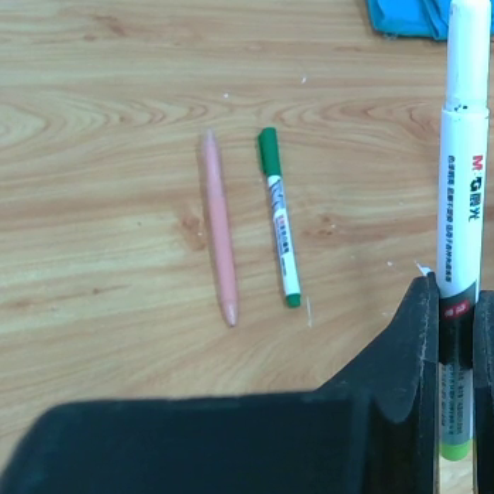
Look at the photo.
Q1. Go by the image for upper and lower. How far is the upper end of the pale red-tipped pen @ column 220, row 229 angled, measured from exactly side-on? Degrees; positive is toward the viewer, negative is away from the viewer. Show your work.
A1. Ends: upper column 208, row 130; lower column 232, row 326
Axis, lower to upper (right, down, forward): [-0.13, -0.94, 0.33]
Result: -22

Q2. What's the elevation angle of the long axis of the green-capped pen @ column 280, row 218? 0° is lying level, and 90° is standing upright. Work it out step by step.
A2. Ends: upper column 265, row 128; lower column 295, row 307
Axis, lower to upper (right, down, forward): [-0.12, -0.91, 0.39]
Up: [0.04, -0.38, -0.92]
Result: 1°

